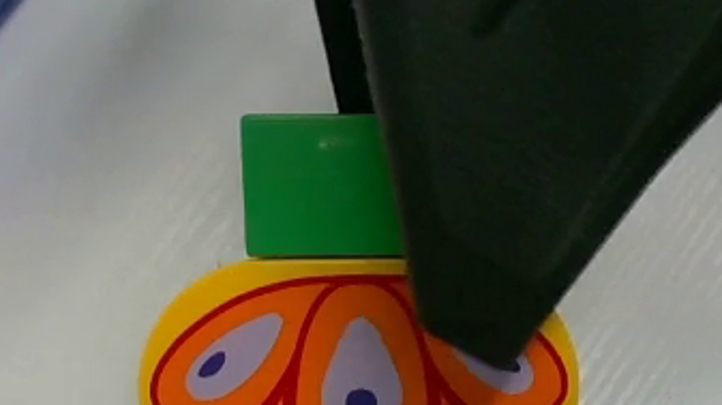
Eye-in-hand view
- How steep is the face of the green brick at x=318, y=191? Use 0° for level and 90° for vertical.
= 11 degrees
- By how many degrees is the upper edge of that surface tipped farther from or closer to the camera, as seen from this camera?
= Farther by 8 degrees
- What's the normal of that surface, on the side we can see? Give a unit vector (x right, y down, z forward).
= (0.02, -0.13, -0.99)
